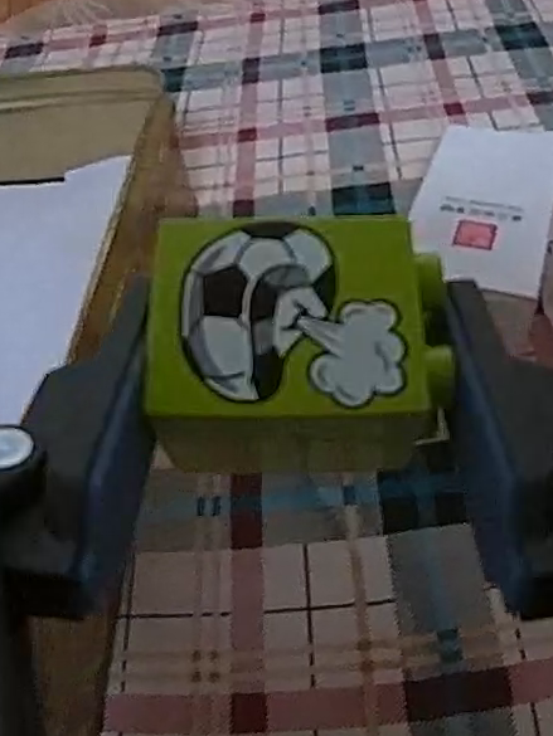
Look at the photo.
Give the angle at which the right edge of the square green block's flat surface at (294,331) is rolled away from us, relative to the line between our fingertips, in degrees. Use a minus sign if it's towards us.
0
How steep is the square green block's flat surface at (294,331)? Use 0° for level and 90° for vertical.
19 deg
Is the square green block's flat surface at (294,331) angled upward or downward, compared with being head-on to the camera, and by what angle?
up by 24 deg
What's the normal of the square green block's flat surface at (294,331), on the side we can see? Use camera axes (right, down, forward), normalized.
x=-0.01, y=-0.36, z=-0.93
